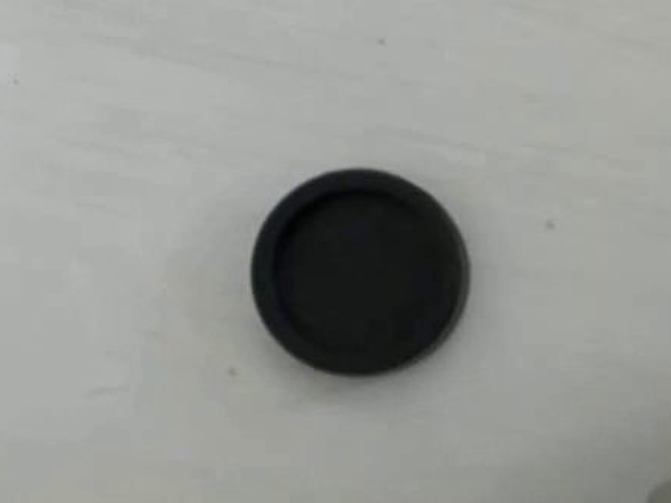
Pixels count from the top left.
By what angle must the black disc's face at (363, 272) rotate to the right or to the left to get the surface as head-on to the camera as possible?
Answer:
Turn it to the right by 12 deg
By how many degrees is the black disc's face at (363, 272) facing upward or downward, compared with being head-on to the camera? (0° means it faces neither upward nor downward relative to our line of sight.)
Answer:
Upward by 5 deg
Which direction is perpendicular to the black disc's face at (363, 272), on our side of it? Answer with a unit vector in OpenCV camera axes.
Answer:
[-0.23, -0.10, -0.97]
